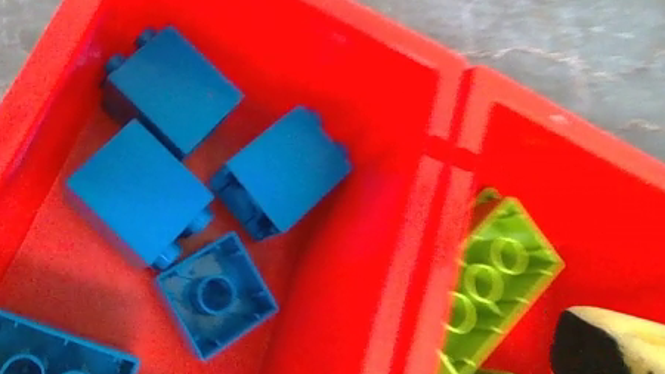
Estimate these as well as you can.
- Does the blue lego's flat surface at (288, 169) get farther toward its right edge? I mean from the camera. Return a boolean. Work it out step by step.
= Normal (right, down, forward): x=0.42, y=-0.18, z=-0.89
Result: true
